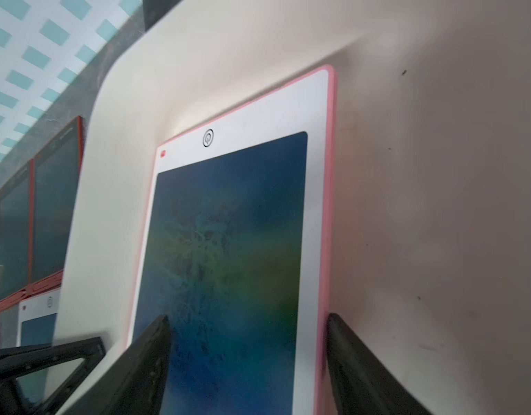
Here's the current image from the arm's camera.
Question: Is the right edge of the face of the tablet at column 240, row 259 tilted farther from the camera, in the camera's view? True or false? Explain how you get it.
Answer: Normal (right, down, forward): x=-0.56, y=-0.18, z=-0.81
Result: False

